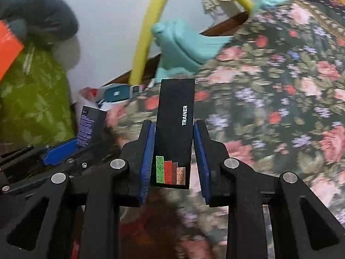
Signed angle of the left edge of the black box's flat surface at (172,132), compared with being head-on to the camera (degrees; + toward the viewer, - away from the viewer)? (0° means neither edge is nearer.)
-7
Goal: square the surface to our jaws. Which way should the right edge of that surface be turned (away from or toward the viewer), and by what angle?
Turn it away from the viewer by 7 deg.
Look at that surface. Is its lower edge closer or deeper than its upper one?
Closer.
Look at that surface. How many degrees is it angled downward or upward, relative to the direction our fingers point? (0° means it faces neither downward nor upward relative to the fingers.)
Up by 43 deg.
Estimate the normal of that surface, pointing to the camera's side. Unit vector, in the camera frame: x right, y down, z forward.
[-0.11, -0.22, -0.97]
